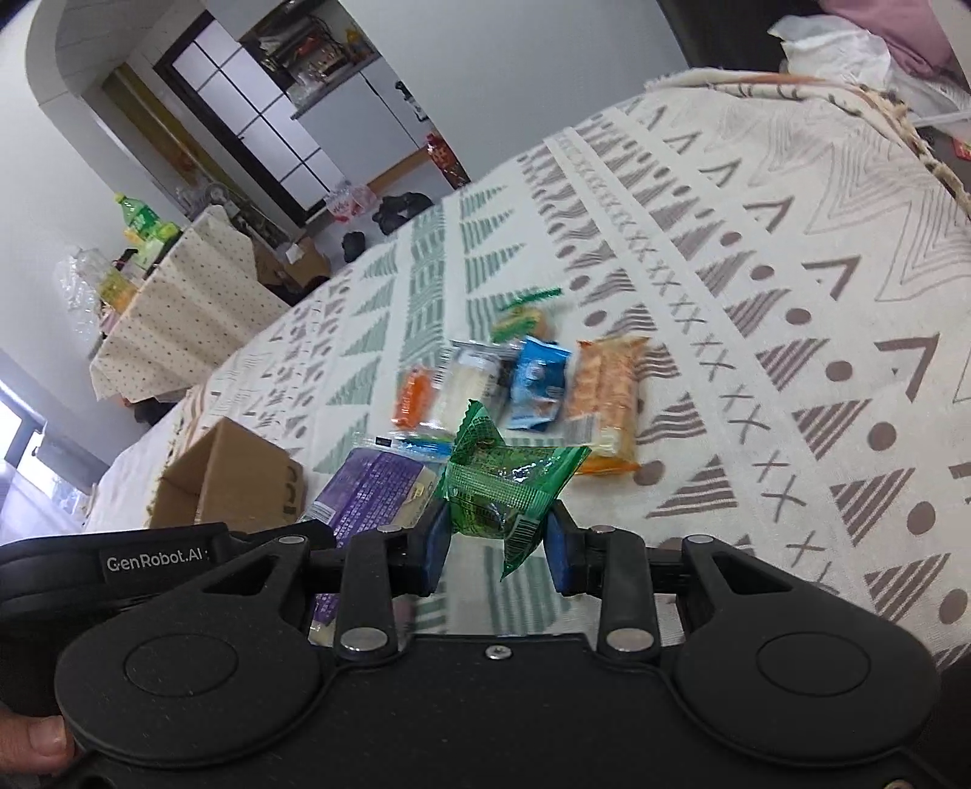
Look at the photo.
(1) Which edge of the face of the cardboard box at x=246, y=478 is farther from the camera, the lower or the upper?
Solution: Upper
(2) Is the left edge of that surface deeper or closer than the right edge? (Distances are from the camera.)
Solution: Closer
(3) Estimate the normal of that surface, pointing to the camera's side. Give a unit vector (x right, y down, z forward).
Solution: [0.80, -0.49, -0.35]
